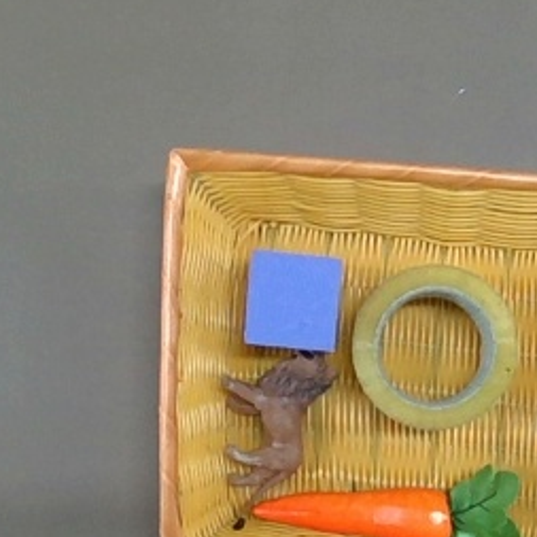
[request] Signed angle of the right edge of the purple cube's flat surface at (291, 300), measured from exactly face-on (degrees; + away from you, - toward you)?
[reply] -5
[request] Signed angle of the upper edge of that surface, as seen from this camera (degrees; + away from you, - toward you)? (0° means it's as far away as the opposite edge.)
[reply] 3
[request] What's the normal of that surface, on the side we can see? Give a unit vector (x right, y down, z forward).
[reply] [-0.11, -0.10, -0.99]
